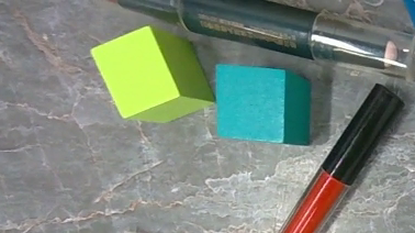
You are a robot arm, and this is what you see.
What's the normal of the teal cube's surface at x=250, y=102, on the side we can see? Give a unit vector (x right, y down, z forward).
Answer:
x=-0.48, y=-0.03, z=-0.87
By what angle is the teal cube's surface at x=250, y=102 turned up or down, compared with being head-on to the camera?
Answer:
Up by 4°.
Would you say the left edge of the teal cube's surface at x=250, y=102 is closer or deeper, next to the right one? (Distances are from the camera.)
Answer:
Deeper.
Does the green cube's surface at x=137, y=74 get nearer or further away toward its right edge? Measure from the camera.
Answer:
Nearer.
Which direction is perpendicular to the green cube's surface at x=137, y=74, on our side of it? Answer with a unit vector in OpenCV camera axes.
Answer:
x=-0.50, y=-0.03, z=-0.87
